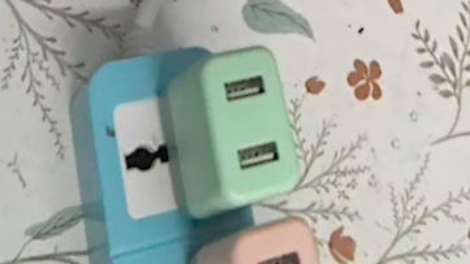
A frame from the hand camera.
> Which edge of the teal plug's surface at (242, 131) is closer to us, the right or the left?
The left edge
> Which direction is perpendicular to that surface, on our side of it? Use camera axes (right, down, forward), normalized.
[0.32, -0.13, -0.94]
